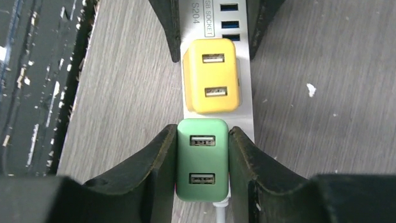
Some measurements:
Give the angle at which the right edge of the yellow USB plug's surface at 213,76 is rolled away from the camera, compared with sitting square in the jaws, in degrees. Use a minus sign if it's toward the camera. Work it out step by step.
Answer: Normal (right, down, forward): [0.08, 0.02, -1.00]
Line between the fingertips: [1.00, 0.00, -0.03]
Result: 7
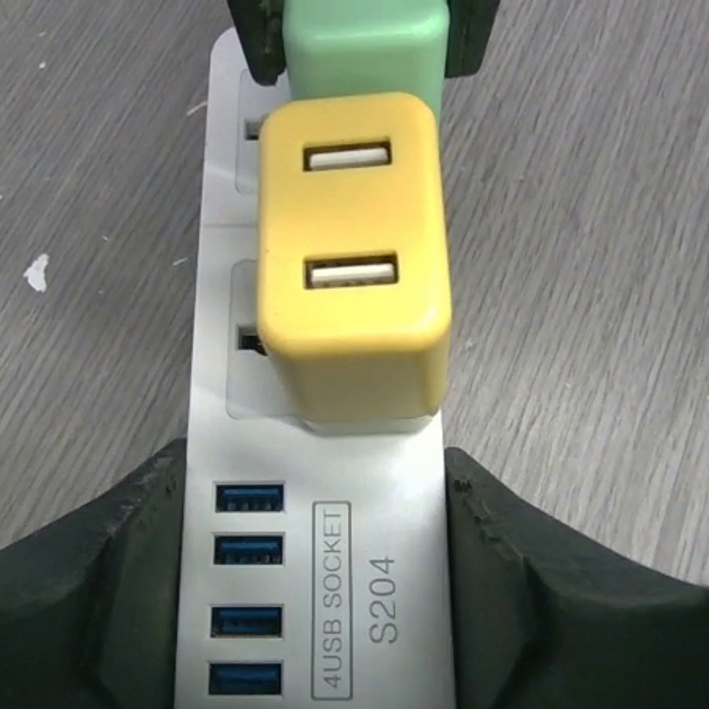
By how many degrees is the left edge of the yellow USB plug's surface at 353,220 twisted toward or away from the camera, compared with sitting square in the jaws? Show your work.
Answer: Normal (right, down, forward): [-0.03, -0.34, -0.94]
Line between the fingertips: [1.00, 0.00, 0.04]
Result: away by 4°
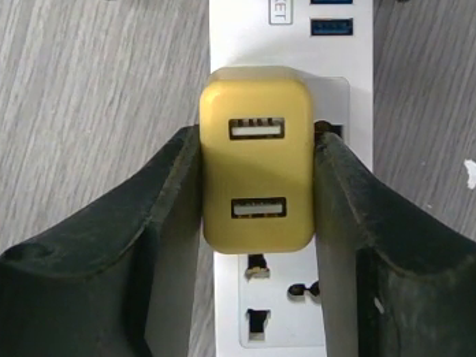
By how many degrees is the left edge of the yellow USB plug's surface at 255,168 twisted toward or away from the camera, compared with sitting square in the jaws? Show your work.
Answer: Normal (right, down, forward): [-0.03, 0.21, -0.98]
Line between the fingertips: [1.00, 0.00, -0.05]
Result: toward by 1°
